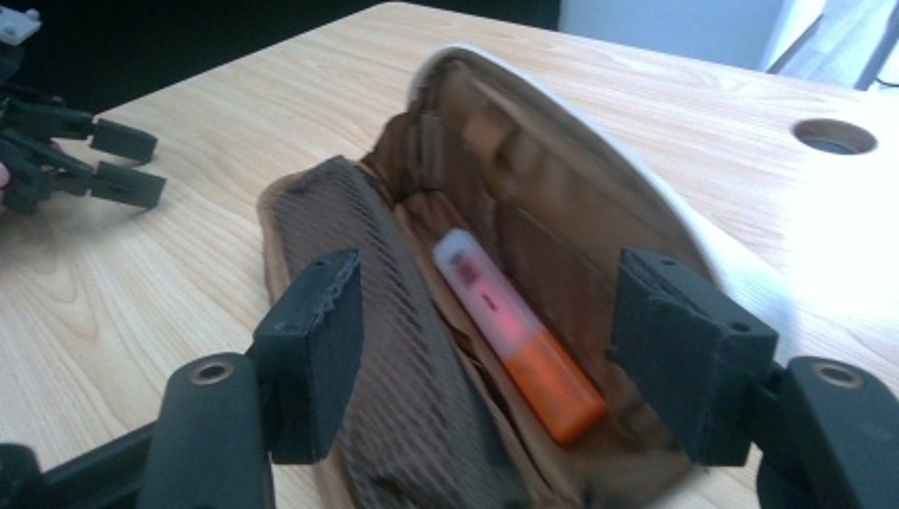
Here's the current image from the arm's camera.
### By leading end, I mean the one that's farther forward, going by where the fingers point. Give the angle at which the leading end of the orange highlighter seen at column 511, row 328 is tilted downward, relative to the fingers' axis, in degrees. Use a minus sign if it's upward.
-22

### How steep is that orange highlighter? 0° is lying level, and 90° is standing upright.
1°

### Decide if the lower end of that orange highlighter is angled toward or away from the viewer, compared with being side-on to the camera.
Toward

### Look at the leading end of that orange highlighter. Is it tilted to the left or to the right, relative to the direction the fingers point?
Left

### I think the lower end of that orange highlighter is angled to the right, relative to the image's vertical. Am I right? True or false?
True

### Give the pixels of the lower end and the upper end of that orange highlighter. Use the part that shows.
column 586, row 429 and column 442, row 237

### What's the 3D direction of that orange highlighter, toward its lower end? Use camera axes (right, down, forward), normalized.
x=0.43, y=0.59, z=-0.68

